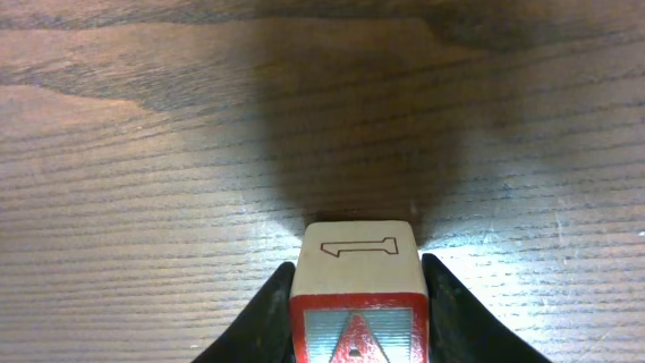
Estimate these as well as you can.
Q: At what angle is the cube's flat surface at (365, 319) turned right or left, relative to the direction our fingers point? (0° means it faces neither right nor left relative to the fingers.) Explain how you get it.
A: Normal (right, down, forward): [-0.10, 0.26, -0.96]
Fingers: [0.07, -0.47, 0.88]
Result: 1 degree left
